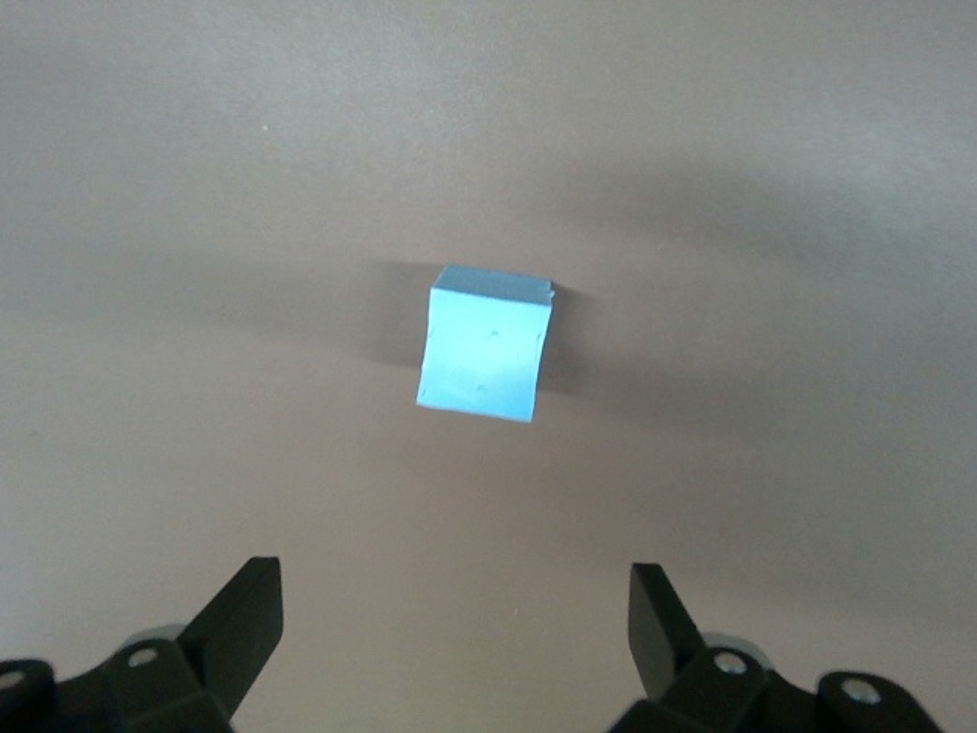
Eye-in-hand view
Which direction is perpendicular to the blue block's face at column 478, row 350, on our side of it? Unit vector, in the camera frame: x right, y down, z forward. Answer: (-0.06, 0.30, -0.95)
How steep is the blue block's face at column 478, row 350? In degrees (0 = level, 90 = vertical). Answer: 3°
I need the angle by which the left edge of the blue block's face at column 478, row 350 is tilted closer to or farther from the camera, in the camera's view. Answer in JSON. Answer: {"direction": "farther", "degrees": 5}
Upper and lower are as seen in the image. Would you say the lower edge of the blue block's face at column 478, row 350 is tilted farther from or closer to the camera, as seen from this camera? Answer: Farther
